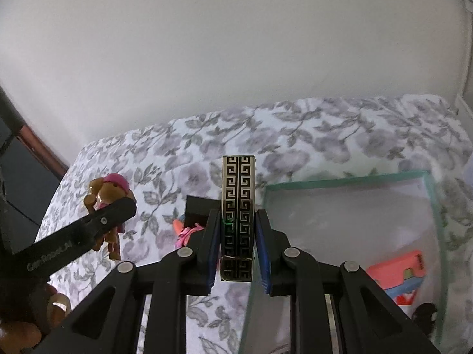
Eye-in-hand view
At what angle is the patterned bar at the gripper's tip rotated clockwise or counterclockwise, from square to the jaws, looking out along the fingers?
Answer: 1° CW
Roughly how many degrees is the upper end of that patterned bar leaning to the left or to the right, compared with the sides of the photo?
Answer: 1° right
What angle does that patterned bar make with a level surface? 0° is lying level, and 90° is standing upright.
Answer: 21°
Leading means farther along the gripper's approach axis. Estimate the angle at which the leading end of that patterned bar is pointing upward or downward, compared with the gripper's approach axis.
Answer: 58° up
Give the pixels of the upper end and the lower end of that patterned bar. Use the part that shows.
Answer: [237, 155] and [236, 281]
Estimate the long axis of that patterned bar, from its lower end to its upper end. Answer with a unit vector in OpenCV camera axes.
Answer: x=0.01, y=-0.97, z=0.23
